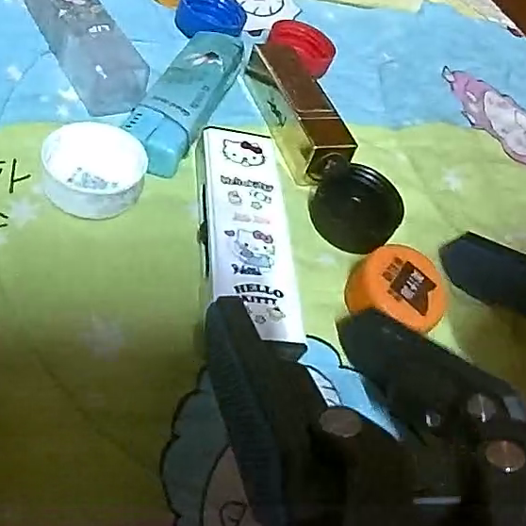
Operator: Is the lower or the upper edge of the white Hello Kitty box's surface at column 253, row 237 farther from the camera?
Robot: Upper
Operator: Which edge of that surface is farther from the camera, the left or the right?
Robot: Right
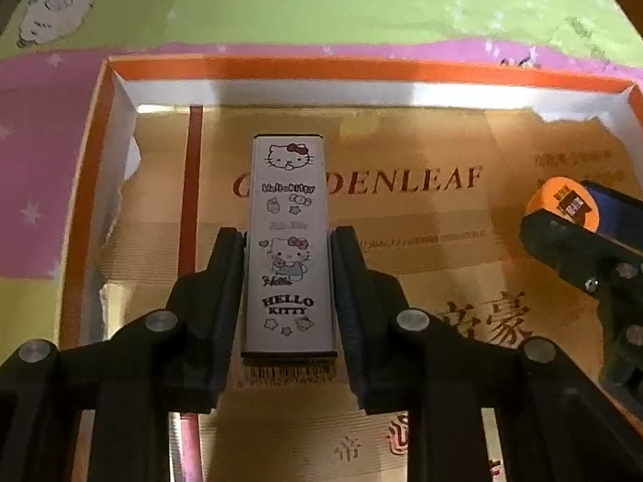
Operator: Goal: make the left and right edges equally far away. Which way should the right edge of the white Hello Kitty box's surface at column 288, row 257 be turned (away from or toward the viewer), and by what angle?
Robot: 0 deg
